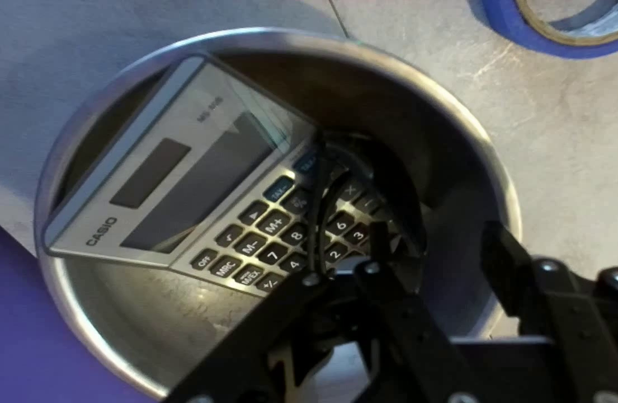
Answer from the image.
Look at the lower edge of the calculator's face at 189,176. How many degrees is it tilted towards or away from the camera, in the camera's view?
Away by 44°
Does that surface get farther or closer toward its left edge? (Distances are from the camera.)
Closer
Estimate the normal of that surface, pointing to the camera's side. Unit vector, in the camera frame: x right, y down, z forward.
(0.31, 0.72, -0.62)
